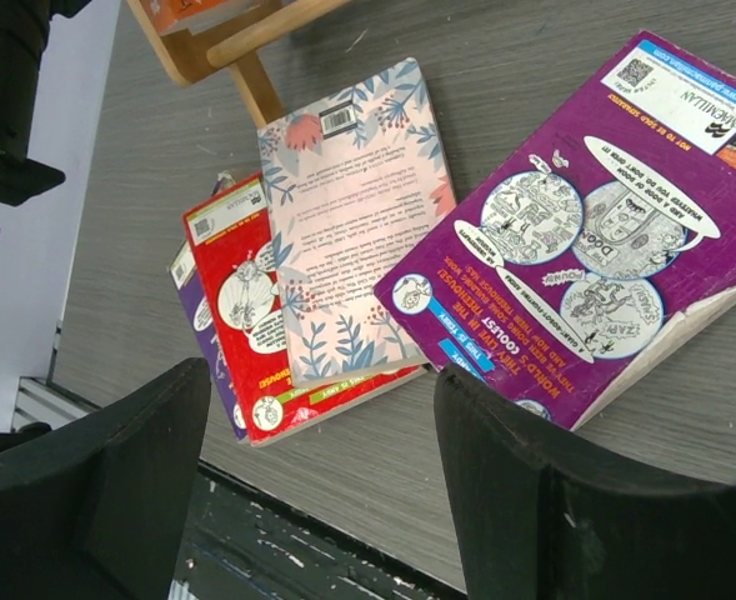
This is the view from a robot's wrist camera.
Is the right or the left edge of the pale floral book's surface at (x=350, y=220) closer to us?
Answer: right
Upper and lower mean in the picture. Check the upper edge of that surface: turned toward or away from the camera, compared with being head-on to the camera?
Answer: away
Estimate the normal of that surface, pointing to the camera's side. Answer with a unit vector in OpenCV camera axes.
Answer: [-0.32, -0.23, -0.92]
